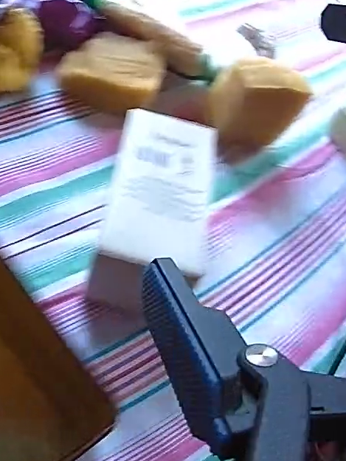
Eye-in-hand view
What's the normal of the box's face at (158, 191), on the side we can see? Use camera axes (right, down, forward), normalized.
x=0.27, y=-0.51, z=-0.81
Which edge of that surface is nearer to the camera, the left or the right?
Left.
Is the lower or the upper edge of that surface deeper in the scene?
Upper.
